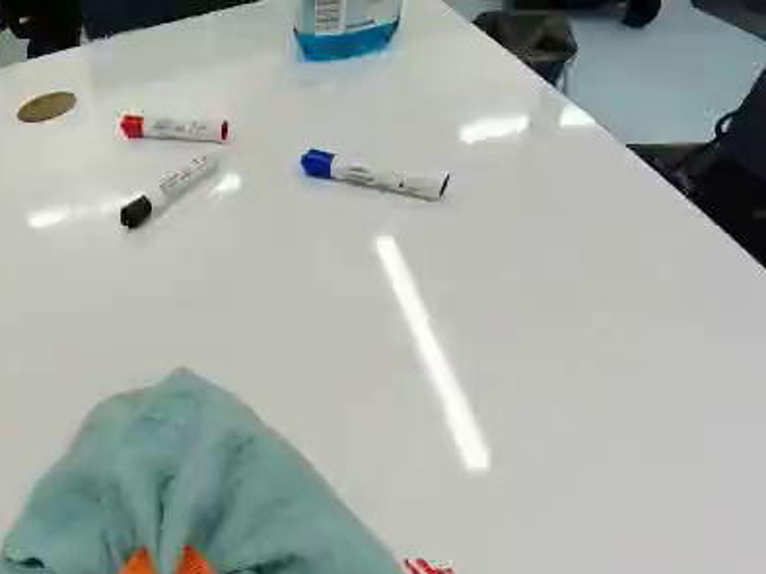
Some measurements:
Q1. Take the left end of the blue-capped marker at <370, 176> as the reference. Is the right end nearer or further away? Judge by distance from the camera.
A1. Nearer

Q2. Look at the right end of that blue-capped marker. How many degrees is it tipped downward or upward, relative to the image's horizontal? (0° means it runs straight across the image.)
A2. Down by 13°

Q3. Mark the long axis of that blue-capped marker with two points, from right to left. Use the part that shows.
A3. <443, 193> and <300, 160>

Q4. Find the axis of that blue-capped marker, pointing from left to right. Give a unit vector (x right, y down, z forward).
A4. [0.92, 0.36, -0.18]

